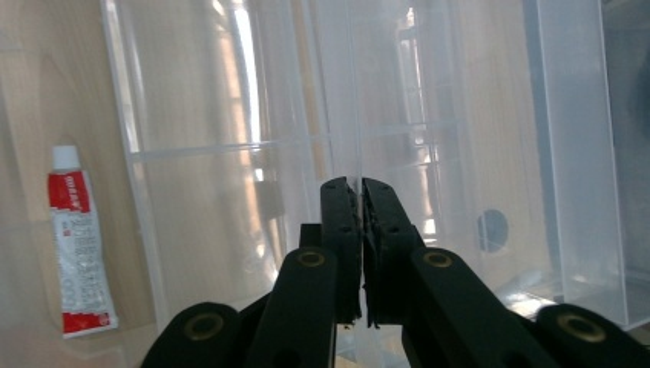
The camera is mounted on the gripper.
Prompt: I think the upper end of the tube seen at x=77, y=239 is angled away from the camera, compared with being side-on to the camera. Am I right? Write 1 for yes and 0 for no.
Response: 0

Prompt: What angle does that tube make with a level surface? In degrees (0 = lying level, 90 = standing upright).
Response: 6 deg

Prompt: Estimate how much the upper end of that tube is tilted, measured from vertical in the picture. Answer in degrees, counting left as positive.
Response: 9

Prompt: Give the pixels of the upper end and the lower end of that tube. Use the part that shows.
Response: x=63, y=146 and x=91, y=335

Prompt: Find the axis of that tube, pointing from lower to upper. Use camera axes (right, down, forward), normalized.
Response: [-0.05, -0.99, -0.13]

